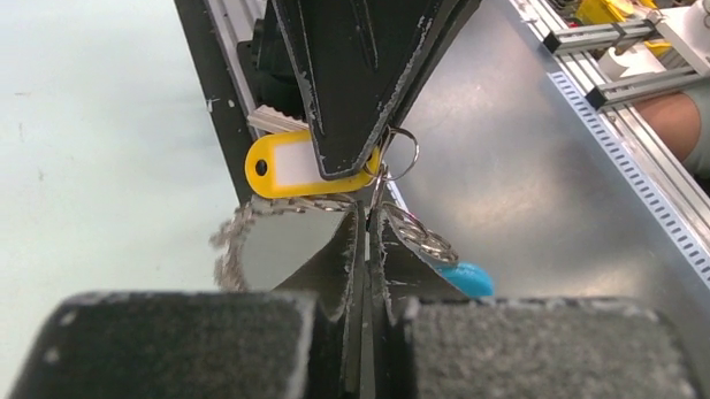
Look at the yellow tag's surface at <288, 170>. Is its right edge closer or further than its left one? closer
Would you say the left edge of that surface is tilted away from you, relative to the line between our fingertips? yes
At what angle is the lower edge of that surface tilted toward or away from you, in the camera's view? 5° away
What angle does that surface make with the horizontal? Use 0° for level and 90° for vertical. 51°
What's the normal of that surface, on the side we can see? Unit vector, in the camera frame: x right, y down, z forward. x=-0.37, y=0.13, z=-0.92
